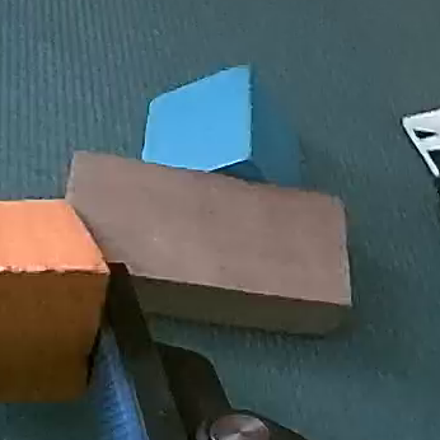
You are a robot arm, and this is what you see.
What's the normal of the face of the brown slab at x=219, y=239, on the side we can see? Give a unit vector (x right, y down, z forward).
(0.29, -0.43, -0.85)
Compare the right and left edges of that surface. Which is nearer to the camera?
the left edge
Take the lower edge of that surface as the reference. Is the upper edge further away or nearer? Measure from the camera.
further away
